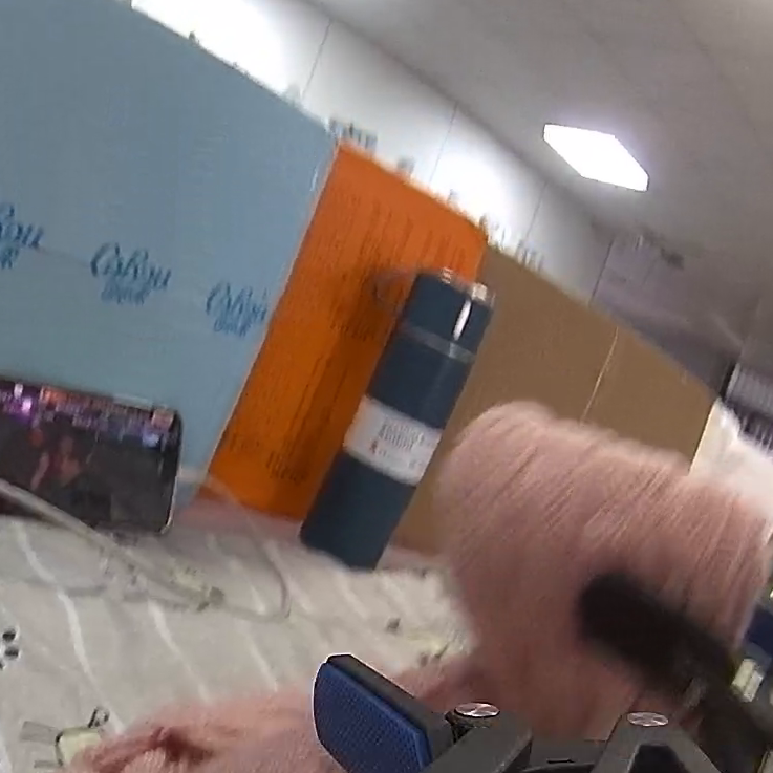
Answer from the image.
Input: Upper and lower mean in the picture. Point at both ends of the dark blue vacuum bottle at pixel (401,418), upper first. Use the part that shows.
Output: (461,276) and (333,558)
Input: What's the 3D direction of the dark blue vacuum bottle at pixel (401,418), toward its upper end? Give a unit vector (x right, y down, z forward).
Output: (0.42, -0.91, -0.05)
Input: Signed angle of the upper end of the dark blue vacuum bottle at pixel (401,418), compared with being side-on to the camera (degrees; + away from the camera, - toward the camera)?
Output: -5
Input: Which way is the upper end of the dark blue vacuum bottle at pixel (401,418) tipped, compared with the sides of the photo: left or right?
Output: Right
